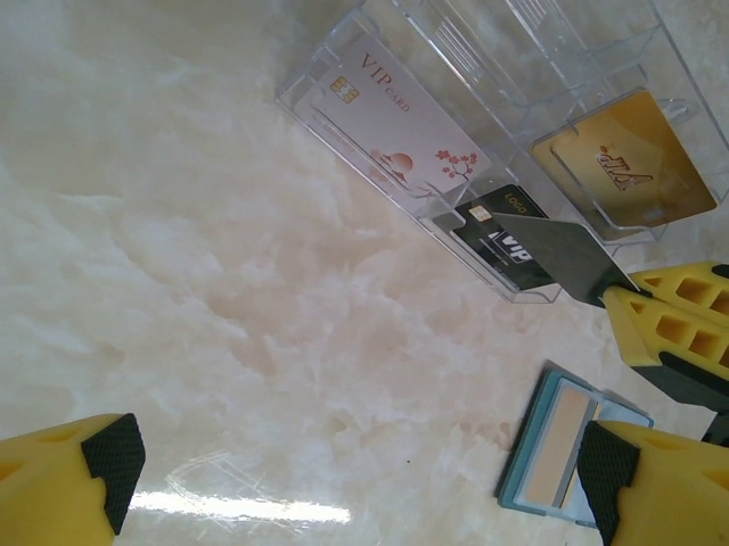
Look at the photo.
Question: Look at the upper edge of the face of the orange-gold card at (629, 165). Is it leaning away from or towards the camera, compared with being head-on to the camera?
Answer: towards the camera

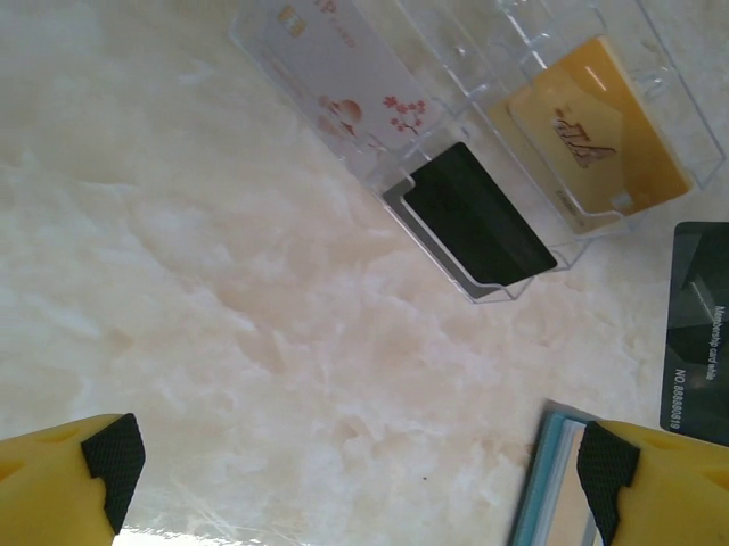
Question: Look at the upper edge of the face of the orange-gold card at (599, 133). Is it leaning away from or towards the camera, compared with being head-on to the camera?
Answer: towards the camera

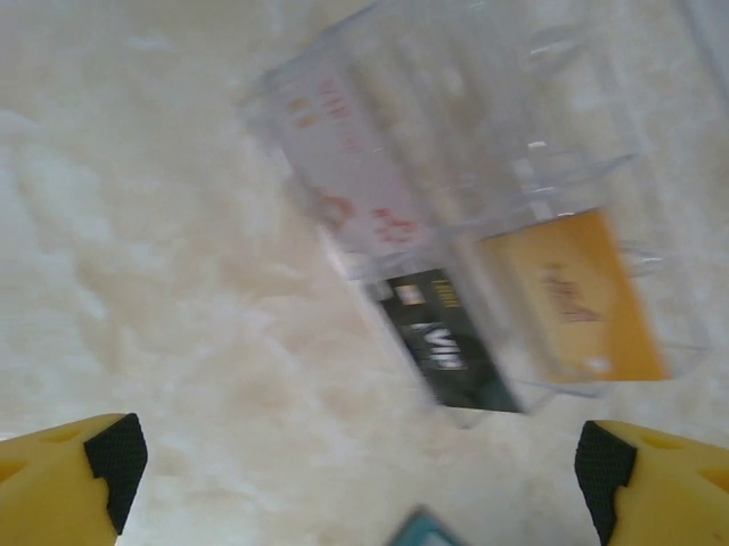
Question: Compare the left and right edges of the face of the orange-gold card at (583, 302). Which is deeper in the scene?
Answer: the left edge

